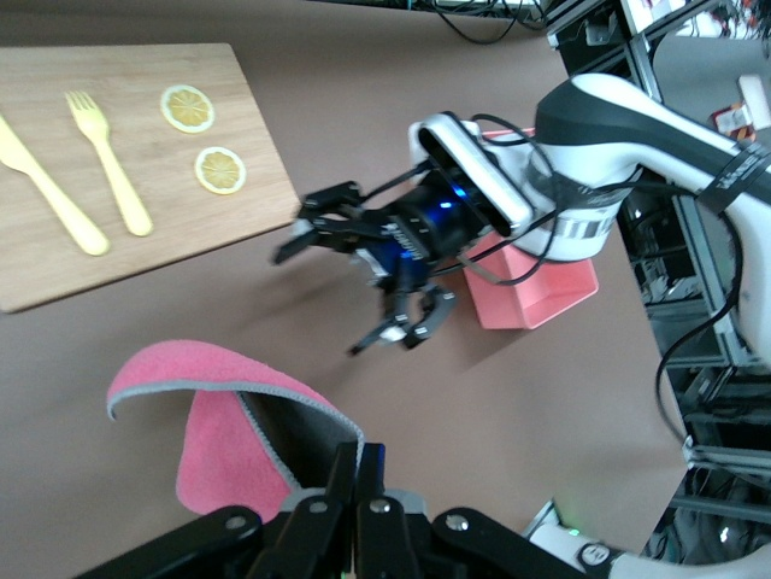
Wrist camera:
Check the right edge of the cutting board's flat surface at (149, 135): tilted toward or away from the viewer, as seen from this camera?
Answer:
away from the viewer
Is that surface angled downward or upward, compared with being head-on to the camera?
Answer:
upward
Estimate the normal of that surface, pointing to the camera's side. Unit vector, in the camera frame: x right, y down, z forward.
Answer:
x=0.60, y=-0.19, z=-0.78
